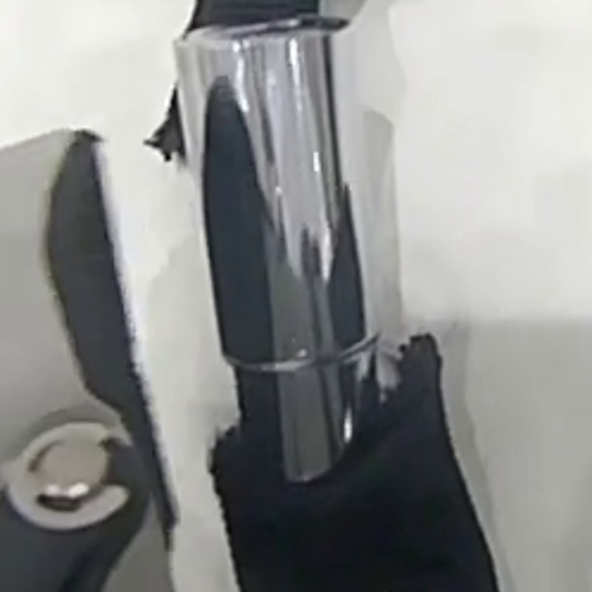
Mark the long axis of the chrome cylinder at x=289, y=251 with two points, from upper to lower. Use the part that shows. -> x=255, y=23 and x=325, y=478
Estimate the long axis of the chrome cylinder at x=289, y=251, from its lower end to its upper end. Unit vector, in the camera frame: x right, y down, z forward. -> (-0.15, -0.97, -0.19)
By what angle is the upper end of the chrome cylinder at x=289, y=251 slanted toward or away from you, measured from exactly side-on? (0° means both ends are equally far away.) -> toward me by 9°
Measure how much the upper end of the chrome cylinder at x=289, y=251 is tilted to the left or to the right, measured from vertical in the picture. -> to the left by 9°
